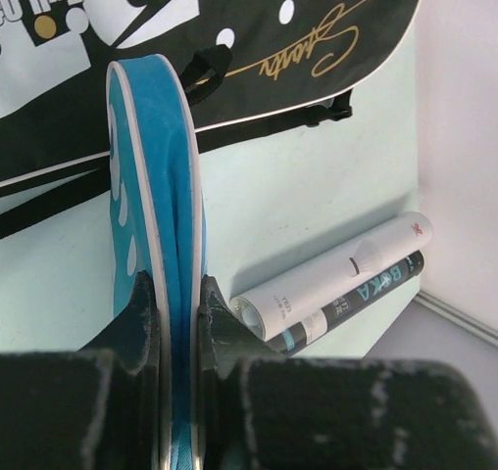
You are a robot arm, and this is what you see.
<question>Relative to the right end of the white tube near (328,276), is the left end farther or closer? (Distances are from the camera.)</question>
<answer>Closer.</answer>
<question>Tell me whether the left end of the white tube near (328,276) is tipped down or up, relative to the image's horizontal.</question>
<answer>Down.</answer>
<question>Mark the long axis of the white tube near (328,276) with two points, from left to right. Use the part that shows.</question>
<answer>(241,325) and (428,220)</answer>
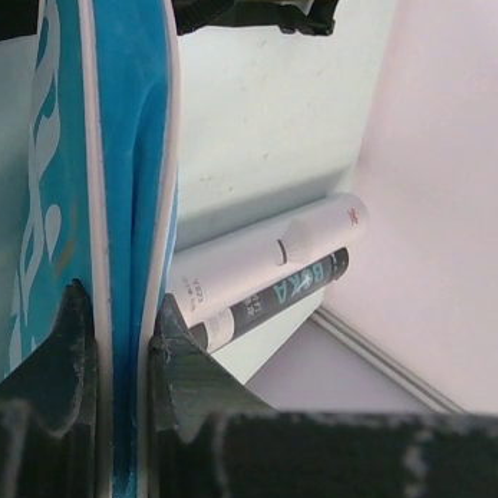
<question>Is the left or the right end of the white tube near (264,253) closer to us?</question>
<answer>Left.</answer>
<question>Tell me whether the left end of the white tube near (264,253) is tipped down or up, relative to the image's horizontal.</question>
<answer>Down.</answer>
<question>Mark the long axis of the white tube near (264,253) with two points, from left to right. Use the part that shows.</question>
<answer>(169,294) and (366,210)</answer>
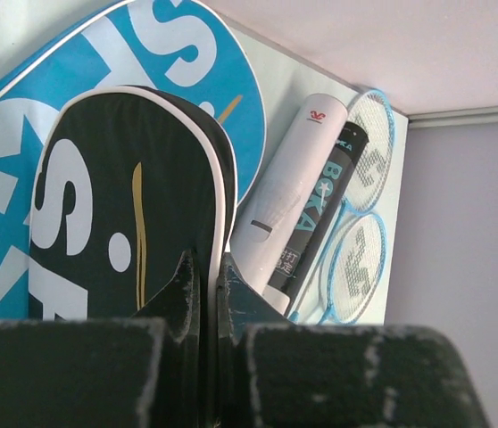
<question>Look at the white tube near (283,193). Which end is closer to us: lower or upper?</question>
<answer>Lower.</answer>
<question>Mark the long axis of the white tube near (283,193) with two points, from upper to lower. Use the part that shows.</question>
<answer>(331,96) and (238,283)</answer>
